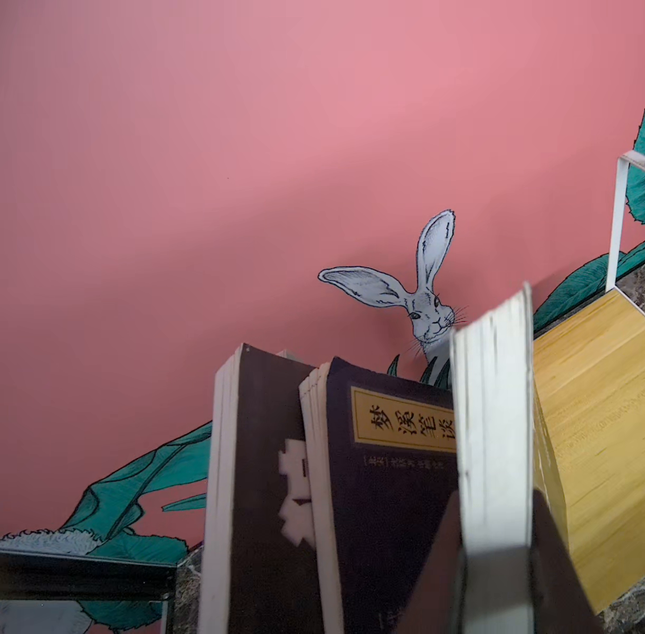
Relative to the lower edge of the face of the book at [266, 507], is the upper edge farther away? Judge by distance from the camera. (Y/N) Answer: Y
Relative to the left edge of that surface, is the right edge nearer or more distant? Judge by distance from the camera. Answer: More distant.
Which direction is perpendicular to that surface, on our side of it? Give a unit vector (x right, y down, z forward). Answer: [0.55, -0.67, -0.49]
